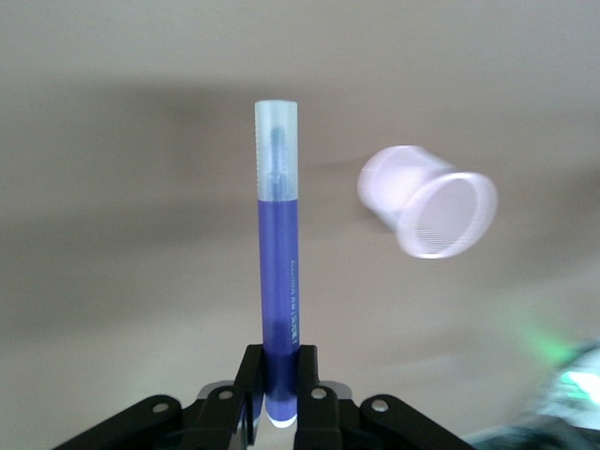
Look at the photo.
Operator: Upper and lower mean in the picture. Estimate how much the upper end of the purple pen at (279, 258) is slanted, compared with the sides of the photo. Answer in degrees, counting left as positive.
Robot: 1
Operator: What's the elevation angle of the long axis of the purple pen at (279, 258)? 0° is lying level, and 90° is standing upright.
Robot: 22°
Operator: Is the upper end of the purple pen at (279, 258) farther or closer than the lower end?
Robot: Closer
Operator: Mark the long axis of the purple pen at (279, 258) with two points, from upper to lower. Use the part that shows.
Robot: (276, 100) and (283, 427)
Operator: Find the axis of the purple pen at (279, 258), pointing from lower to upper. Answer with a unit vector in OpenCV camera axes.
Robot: (-0.01, -0.99, -0.15)
